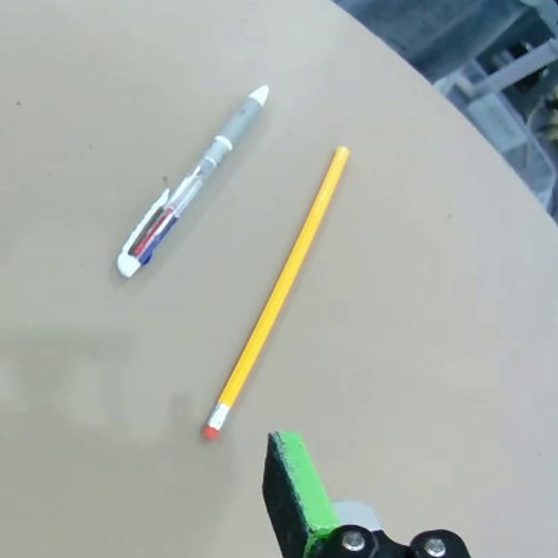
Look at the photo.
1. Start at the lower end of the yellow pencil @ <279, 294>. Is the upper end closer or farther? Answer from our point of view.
Farther.
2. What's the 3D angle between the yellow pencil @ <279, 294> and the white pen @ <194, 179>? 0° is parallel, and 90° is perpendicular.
8 degrees.
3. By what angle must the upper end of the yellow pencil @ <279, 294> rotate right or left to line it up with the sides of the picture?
Turn it left by 26 degrees.
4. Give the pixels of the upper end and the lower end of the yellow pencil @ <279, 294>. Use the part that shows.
<344, 146> and <205, 437>
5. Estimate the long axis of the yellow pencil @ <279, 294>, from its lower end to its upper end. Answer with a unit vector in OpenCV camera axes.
x=0.40, y=-0.82, z=0.40
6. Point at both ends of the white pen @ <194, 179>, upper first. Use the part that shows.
<269, 87> and <119, 272>
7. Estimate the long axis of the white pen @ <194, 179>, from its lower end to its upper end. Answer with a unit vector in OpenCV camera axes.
x=0.53, y=-0.76, z=0.39
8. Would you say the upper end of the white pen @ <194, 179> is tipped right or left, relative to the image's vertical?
Right.
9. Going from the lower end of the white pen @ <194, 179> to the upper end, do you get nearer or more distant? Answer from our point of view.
More distant.
